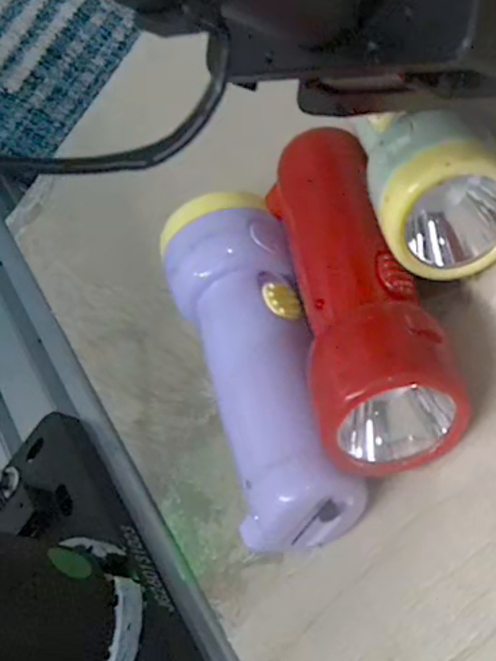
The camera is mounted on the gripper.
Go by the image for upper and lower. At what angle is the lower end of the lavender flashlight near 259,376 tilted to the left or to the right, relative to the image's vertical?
16 degrees right
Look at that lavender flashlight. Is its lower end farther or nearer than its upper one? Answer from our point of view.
nearer
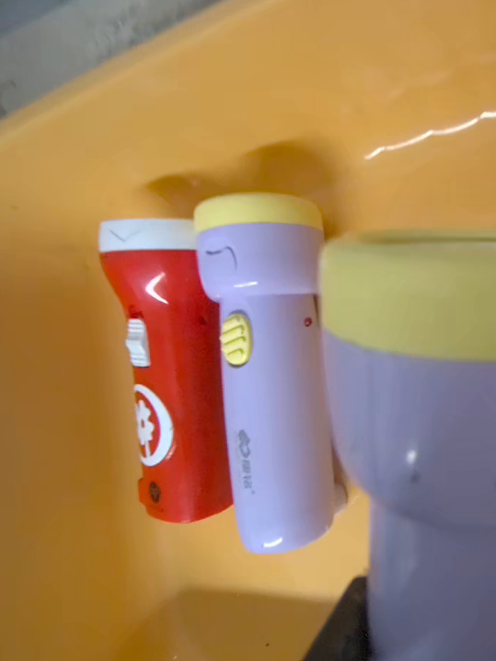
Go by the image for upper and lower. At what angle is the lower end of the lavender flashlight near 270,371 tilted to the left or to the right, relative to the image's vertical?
7 degrees right
